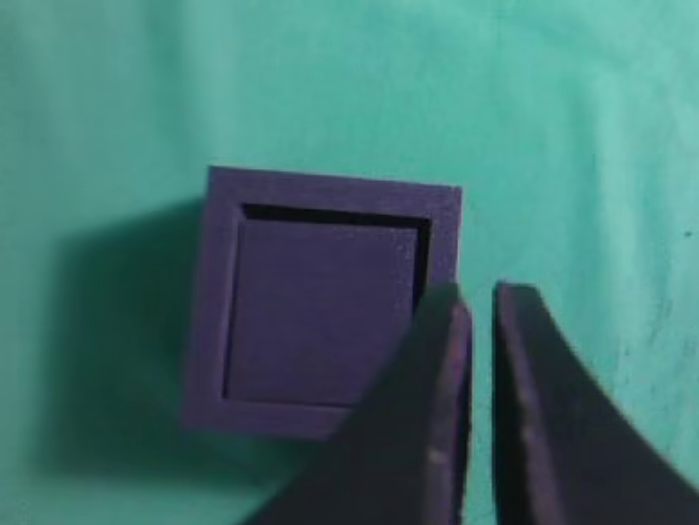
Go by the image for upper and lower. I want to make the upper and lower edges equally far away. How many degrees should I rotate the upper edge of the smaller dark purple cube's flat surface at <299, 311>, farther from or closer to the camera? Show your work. Normal (right, down, forward): x=-0.12, y=0.04, z=-0.99
Result: turn it 5 degrees farther from the camera
